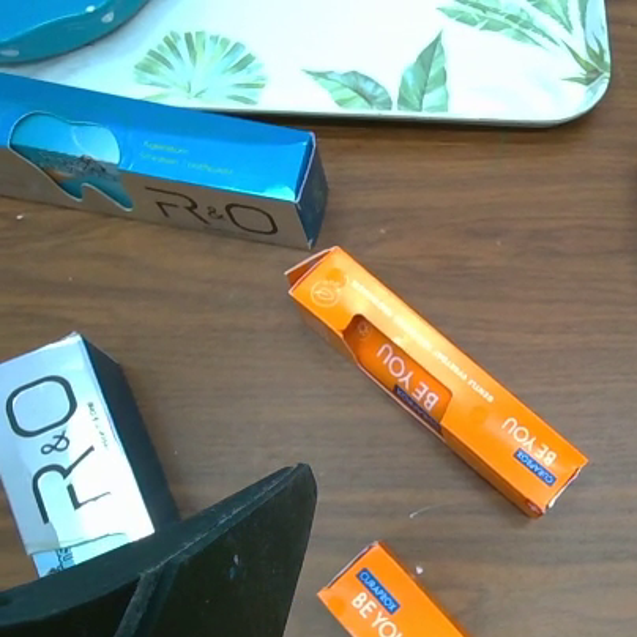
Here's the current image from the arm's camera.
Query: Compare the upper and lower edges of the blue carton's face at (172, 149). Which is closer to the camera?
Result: The lower edge.
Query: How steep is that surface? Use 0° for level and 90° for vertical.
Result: 3 degrees.
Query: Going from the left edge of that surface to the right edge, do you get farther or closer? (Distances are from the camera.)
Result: Closer.
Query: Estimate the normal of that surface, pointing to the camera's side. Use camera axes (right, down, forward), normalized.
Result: [-0.17, -0.32, -0.93]
